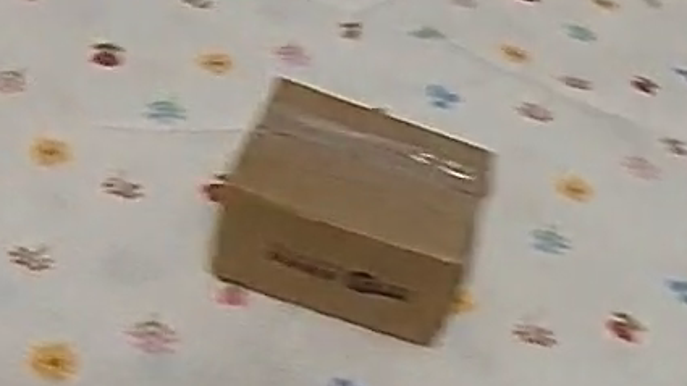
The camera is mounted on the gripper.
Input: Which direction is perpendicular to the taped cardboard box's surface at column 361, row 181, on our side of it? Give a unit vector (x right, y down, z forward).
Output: [0.21, -0.67, -0.71]
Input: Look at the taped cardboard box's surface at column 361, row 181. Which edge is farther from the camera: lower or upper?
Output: The upper edge.
